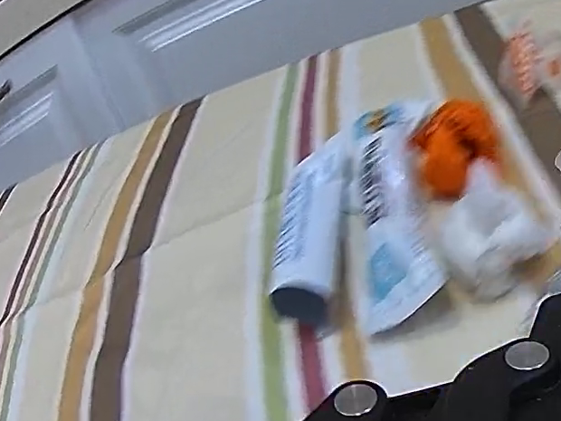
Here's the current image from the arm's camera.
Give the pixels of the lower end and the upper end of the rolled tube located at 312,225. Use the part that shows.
295,322 and 335,128
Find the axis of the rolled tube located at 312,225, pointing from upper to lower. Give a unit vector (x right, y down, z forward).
x=-0.19, y=0.53, z=-0.82
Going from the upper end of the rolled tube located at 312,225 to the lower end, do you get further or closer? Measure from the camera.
Closer.
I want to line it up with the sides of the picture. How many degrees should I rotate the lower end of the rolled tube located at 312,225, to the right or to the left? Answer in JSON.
{"turn": "right", "degrees": 12}
